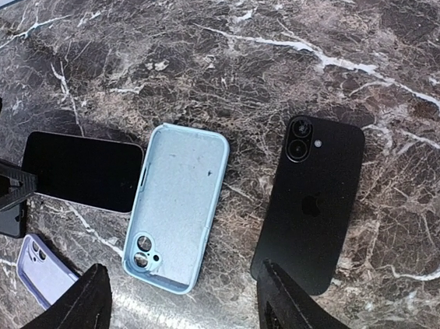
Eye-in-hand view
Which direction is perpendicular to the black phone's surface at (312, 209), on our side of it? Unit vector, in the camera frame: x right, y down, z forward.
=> (-0.22, -0.11, -0.97)
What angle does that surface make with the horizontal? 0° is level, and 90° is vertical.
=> 1 degree
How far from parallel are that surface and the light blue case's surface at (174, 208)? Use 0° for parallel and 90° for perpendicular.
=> 0 degrees
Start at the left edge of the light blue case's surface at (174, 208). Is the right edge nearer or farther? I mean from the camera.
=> Nearer
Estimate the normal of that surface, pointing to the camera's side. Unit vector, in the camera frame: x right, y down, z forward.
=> (-0.22, -0.12, -0.97)
